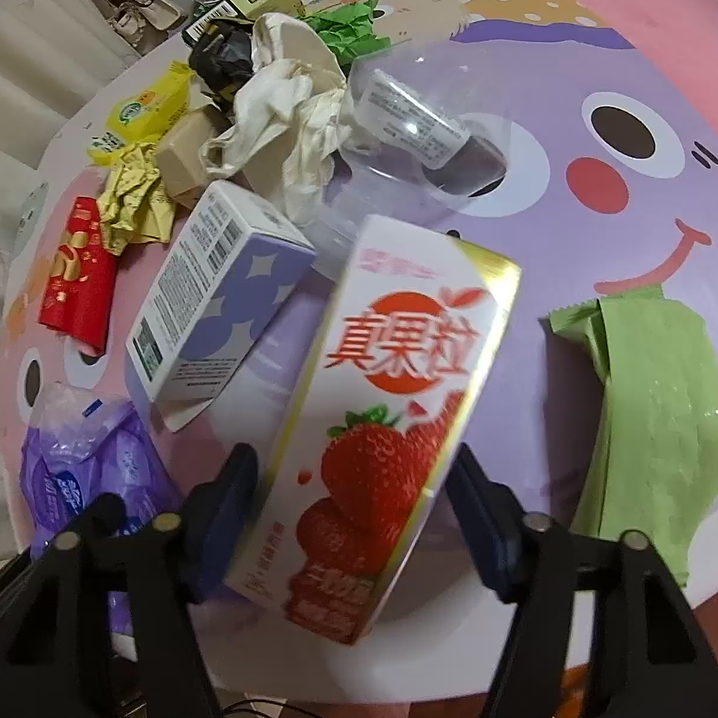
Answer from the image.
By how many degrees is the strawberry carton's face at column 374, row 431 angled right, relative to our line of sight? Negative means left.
-11
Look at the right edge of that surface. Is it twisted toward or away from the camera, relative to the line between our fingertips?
toward the camera
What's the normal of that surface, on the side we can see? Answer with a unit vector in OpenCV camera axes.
[-0.23, -0.14, -0.96]
